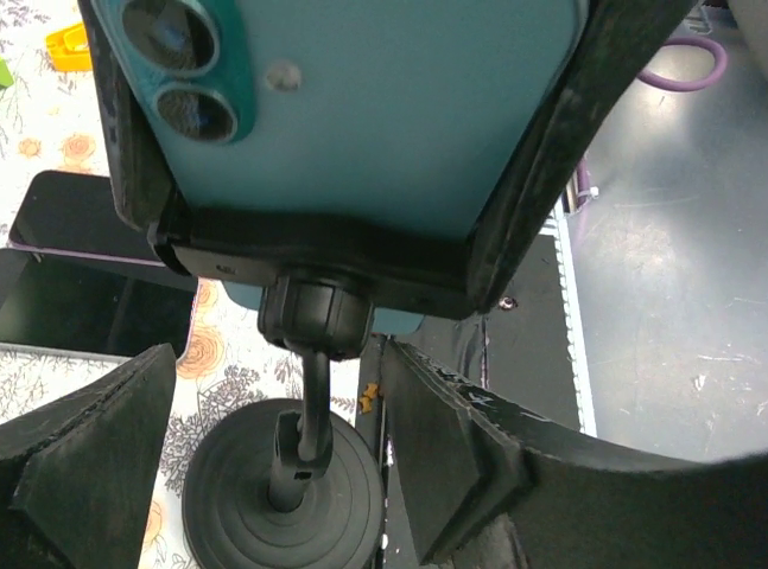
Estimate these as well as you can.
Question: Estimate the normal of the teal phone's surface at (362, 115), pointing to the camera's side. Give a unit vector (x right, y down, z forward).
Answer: x=-0.13, y=0.86, z=-0.50

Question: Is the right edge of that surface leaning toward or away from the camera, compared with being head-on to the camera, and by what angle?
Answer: toward the camera by 10°

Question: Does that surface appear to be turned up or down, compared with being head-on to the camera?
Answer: down

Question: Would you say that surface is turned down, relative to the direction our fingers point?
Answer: yes

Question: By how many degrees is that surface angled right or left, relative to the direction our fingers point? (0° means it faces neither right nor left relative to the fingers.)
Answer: left by 13°

